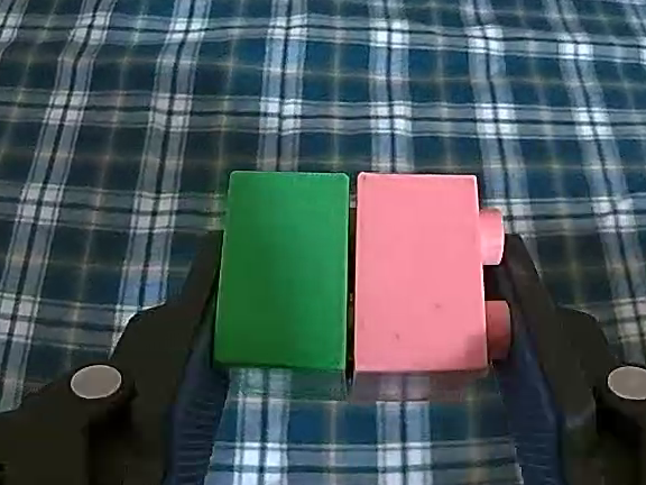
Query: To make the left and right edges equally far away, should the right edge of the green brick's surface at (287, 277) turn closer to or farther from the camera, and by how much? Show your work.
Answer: Normal (right, down, forward): (-0.04, -0.37, -0.93)
Result: Turn it farther from the camera by 5 degrees.
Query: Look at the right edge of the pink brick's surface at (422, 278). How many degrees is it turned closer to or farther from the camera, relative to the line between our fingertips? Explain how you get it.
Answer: Normal (right, down, forward): (-0.02, -0.37, -0.93)
Line between the fingertips: (1.00, 0.01, -0.04)
Result: Farther by 1 degree.
